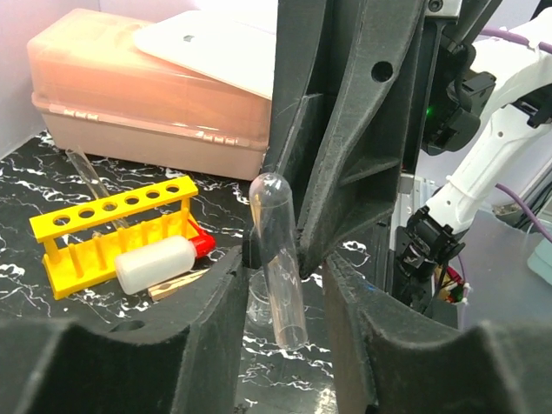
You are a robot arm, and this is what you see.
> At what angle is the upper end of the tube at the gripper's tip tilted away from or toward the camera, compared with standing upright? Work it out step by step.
Ends: upper (x=268, y=173); lower (x=295, y=349)
Axis, lower to upper (right, down, forward): [-0.14, -0.91, -0.40]
Up: [0.18, -0.71, -0.69]
Result: 16 deg away from the camera
